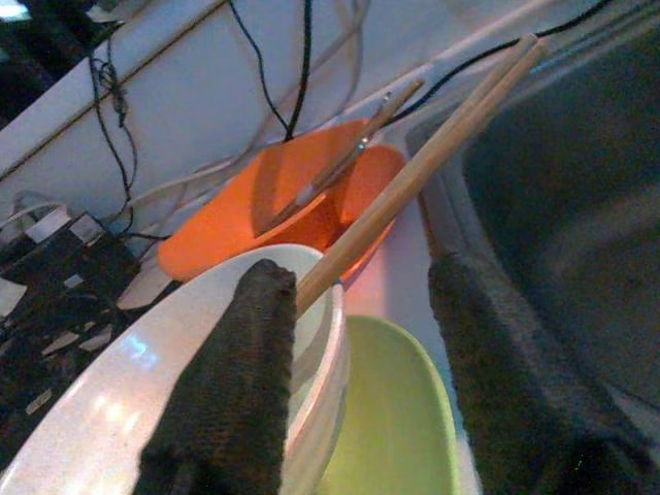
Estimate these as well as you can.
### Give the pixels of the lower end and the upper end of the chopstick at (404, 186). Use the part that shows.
(291, 309) and (539, 40)

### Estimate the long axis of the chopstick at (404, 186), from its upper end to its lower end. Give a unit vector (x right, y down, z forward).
x=-0.65, y=0.71, z=0.25

